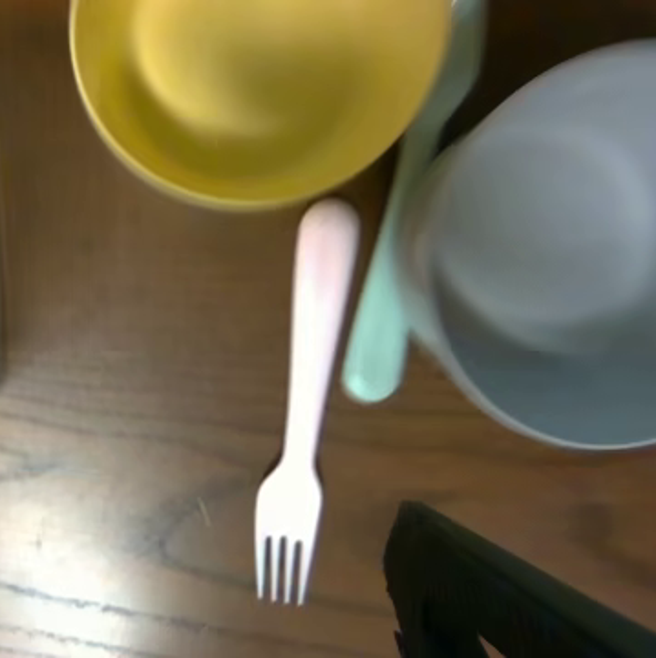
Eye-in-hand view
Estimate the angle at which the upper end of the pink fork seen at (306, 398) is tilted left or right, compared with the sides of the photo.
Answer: right by 8°
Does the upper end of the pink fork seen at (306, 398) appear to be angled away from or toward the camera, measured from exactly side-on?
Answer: toward
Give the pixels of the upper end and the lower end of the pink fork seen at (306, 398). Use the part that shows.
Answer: (335, 200) and (276, 603)
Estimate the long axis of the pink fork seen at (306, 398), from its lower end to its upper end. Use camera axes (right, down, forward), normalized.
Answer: (0.14, -0.99, -0.10)
